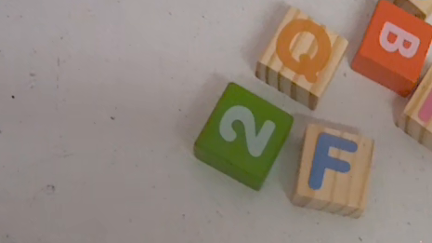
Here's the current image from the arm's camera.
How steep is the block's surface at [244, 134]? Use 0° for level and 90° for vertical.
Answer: 3°
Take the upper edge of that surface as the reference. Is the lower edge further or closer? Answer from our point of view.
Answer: closer
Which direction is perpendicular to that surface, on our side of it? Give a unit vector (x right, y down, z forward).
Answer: x=0.02, y=-0.34, z=-0.94
